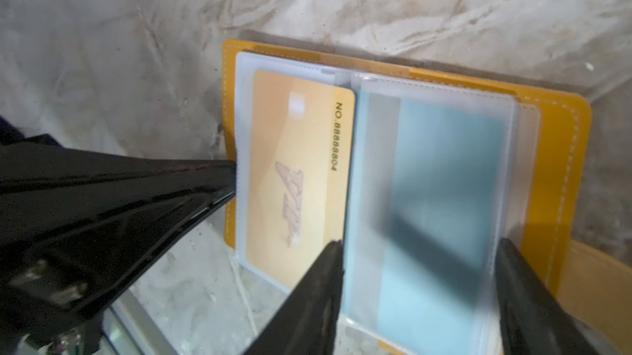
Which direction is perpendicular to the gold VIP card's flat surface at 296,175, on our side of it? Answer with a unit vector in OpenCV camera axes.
x=-0.67, y=0.30, z=-0.68
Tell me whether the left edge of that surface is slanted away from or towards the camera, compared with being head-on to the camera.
away
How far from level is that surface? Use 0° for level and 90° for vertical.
1 degree
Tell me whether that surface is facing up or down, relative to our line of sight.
down
